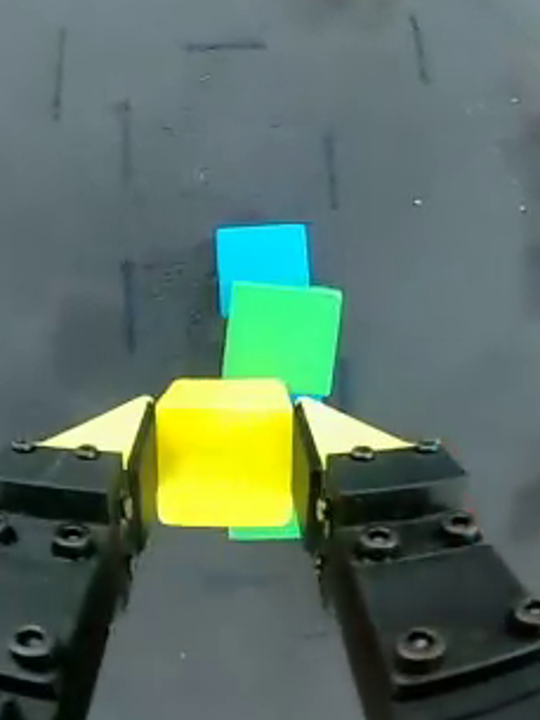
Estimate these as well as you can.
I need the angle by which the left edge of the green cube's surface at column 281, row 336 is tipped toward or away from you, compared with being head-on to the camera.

Toward me by 5 deg.

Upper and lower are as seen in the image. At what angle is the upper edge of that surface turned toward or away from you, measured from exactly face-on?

Toward me by 5 deg.

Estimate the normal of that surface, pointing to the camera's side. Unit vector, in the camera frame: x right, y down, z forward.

x=0.06, y=0.14, z=-0.99

